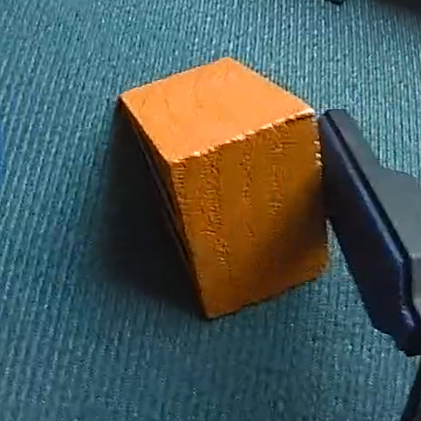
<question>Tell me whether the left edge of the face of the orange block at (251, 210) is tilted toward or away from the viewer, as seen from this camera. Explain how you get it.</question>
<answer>Normal (right, down, forward): (0.35, 0.48, -0.81)
Result: Toward</answer>
